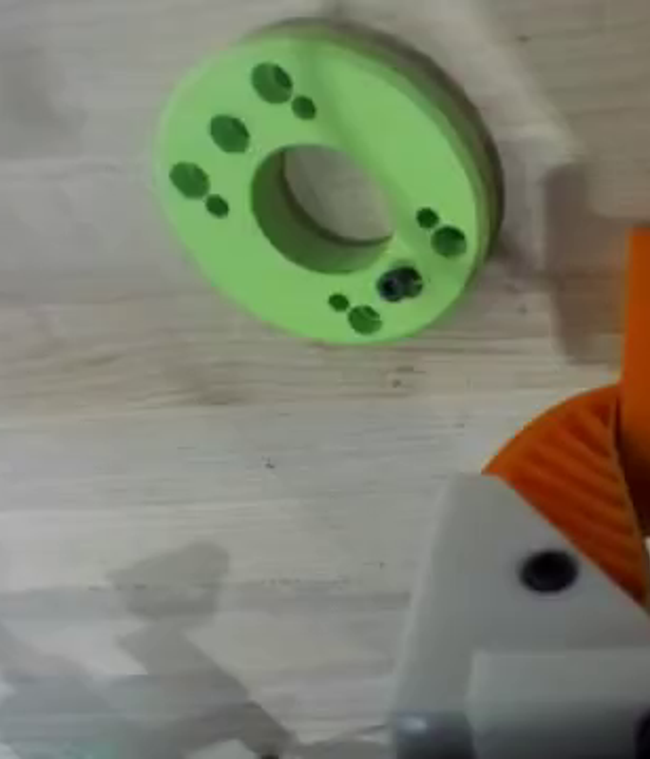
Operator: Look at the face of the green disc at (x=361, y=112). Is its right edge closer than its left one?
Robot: Yes
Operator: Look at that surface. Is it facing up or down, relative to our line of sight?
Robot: Down
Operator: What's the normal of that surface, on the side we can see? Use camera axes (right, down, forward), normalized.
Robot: (-0.31, 0.57, -0.76)
